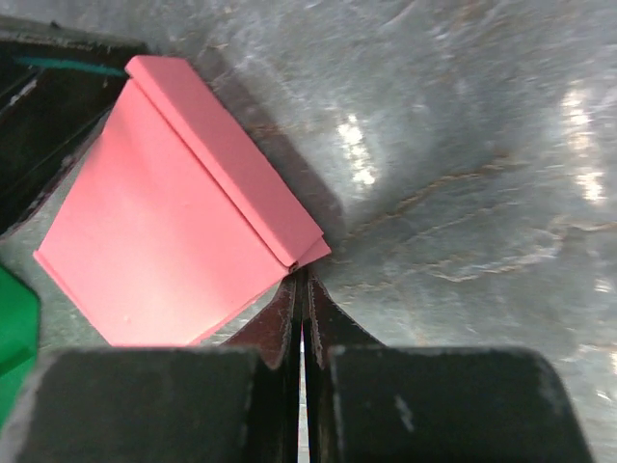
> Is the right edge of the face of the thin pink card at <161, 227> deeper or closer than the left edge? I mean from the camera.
Closer
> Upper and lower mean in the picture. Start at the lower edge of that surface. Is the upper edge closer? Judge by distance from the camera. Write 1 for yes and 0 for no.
1
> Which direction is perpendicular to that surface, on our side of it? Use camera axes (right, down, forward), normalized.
(-0.41, 0.36, -0.83)
